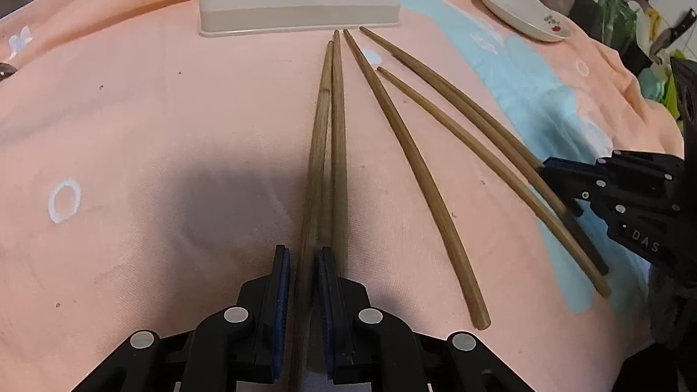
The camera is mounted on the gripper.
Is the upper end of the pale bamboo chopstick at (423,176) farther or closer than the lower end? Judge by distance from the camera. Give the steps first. Ends: upper (342,31); lower (483,330)
Axis, lower to upper (right, down, forward): [-0.28, -0.85, 0.46]
Result: farther
